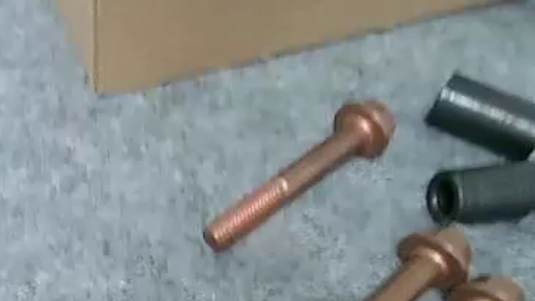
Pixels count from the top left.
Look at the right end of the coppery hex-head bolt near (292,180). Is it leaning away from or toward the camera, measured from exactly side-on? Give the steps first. Ends: right (389,110); left (206,242)
Axis, left to right (right, down, forward): (0.69, -0.48, 0.55)
Result: Away.
